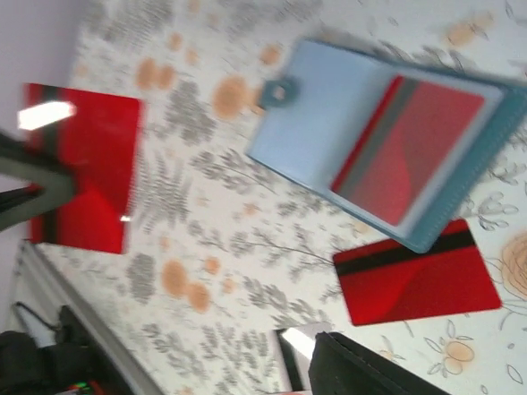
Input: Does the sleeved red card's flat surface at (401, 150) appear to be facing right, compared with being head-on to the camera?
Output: no
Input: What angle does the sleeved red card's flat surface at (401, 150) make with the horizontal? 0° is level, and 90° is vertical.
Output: 0 degrees
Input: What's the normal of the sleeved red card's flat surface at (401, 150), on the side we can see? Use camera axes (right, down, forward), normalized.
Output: [-0.57, -0.08, -0.82]
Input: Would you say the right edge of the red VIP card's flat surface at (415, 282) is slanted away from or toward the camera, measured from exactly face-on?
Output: toward
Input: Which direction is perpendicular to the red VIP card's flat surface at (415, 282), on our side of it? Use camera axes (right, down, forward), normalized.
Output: [-0.57, -0.08, -0.82]
